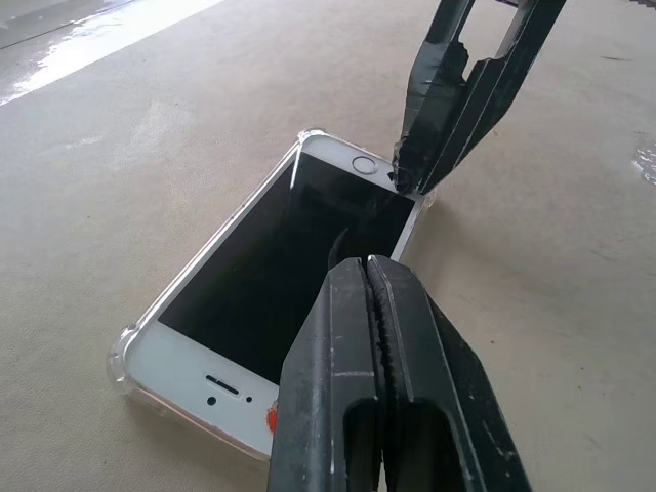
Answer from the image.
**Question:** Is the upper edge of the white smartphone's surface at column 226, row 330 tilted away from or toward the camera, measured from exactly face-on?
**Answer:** away

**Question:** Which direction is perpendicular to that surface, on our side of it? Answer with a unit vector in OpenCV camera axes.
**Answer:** (0.15, -0.58, -0.80)

